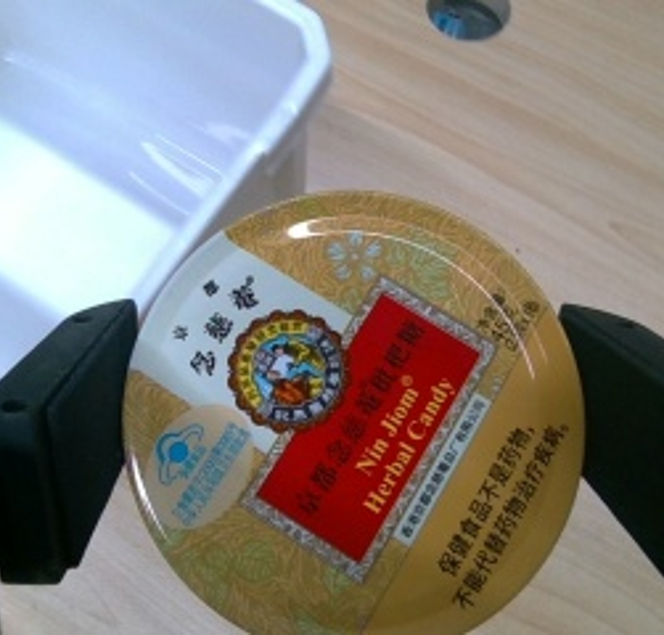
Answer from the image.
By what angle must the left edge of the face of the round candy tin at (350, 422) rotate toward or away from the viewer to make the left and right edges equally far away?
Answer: turn it away from the viewer by 4 degrees
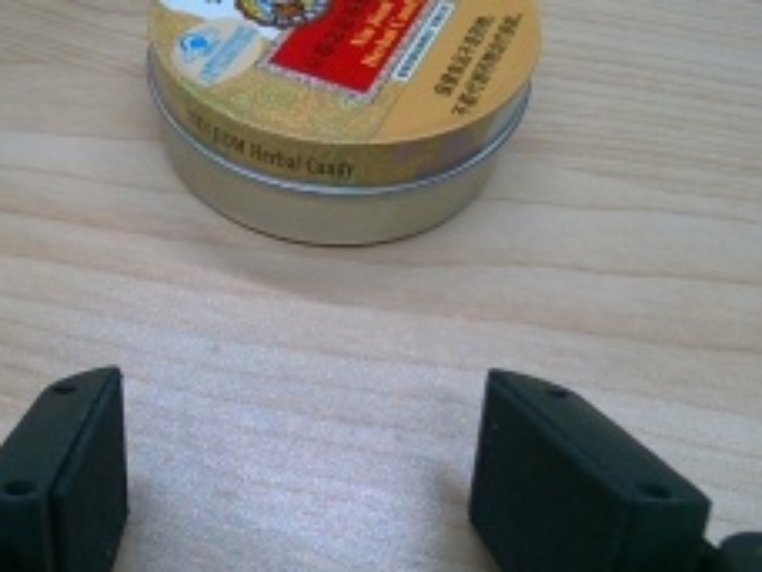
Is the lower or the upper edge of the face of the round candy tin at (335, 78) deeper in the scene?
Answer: upper
